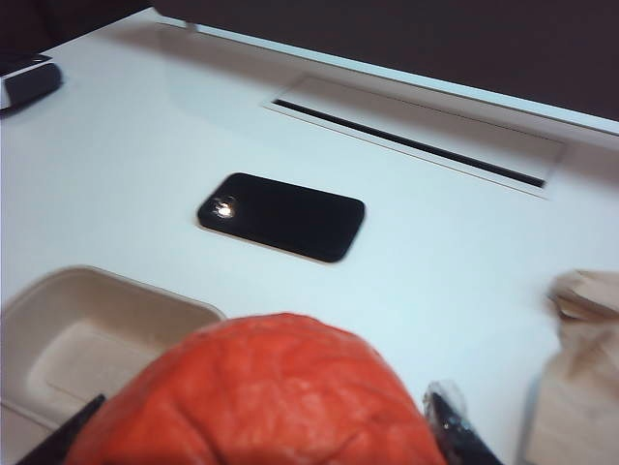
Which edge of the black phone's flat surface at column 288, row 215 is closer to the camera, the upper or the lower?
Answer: the lower edge
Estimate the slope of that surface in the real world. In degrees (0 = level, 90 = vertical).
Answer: 1°
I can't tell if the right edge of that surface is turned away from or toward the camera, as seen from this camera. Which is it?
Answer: toward the camera
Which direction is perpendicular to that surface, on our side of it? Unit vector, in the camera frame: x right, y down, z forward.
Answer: (-0.09, -0.69, -0.72)
